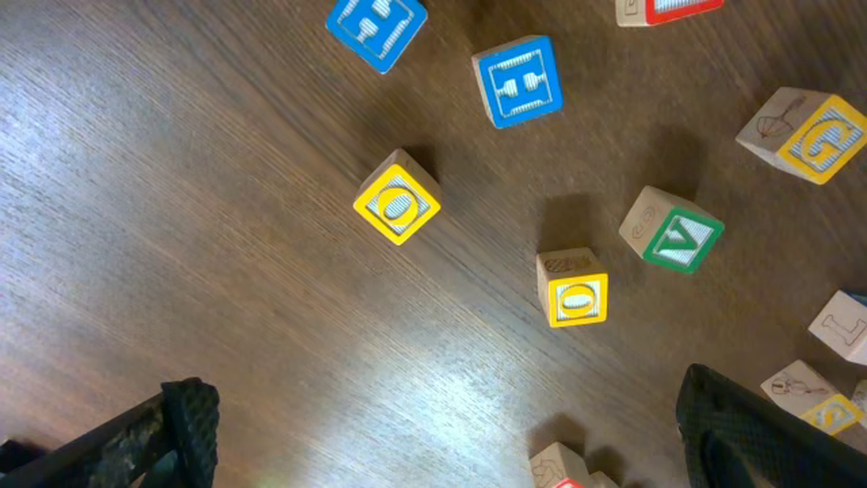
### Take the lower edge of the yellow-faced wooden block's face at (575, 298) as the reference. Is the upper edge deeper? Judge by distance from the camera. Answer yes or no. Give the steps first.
Normal (right, down, forward): [0.01, 0.45, -0.89]
Result: No.

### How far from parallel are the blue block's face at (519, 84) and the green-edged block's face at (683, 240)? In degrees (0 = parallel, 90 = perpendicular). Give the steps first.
Normal (right, down, forward): [-0.01, 0.42, -0.91]
Other normal: [0.00, 0.44, -0.90]
Result: 1°.

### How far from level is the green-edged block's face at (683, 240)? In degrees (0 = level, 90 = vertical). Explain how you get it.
Normal (right, down, forward): [0.00, 0.44, -0.90]
Up: [0.00, 0.43, -0.90]
Result: 1°.

